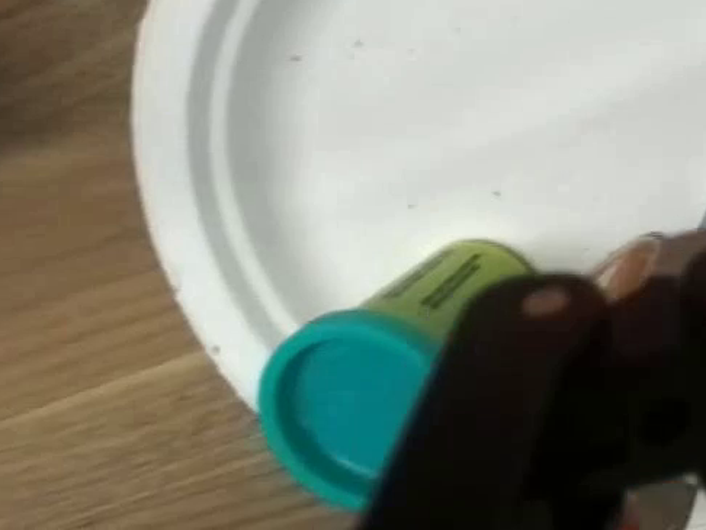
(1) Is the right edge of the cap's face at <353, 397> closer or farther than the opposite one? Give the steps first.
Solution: Normal (right, down, forward): [-0.47, 0.47, -0.75]
Result: Closer.
